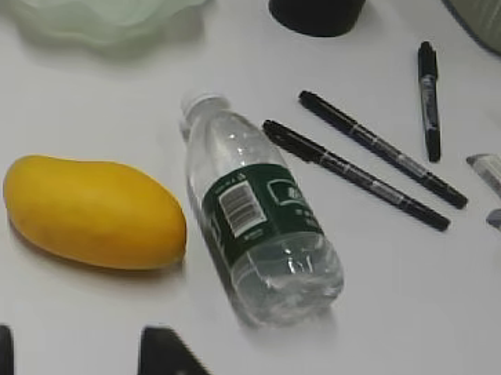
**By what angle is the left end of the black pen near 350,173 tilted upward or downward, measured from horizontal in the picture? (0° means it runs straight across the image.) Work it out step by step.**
Ends: left 262,125; right 447,226
Result: 29° up

